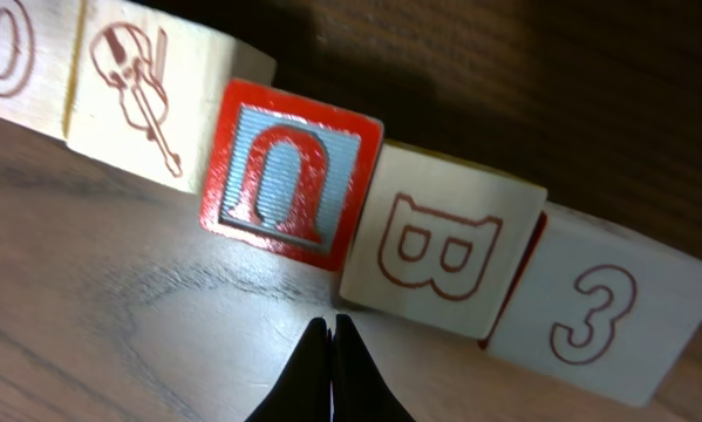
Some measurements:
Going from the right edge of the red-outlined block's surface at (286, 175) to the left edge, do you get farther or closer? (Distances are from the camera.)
farther
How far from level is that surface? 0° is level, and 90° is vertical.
1 degree
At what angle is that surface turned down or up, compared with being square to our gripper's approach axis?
13 degrees up
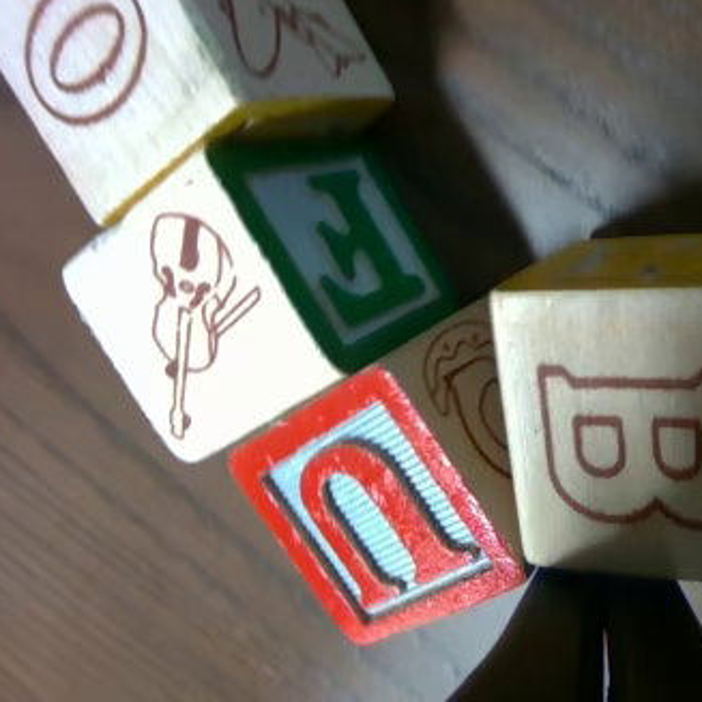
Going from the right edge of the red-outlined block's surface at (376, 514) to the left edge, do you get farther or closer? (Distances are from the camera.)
farther
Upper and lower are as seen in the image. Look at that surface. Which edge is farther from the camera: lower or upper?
lower
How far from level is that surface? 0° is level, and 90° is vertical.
2 degrees
